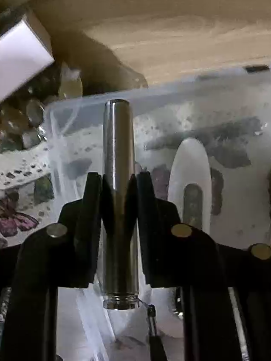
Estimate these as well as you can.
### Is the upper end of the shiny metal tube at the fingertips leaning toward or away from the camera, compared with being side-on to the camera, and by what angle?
9 deg away from the camera

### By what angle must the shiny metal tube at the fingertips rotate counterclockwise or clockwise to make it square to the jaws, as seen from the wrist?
turn it 1 deg clockwise

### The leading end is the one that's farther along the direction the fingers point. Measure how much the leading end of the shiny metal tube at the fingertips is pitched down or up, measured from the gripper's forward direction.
47 deg up

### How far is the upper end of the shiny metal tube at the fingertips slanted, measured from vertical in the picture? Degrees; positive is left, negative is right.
0

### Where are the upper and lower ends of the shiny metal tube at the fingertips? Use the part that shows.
(117, 99) and (119, 309)

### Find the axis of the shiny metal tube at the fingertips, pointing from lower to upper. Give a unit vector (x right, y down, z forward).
(-0.03, -0.97, 0.23)

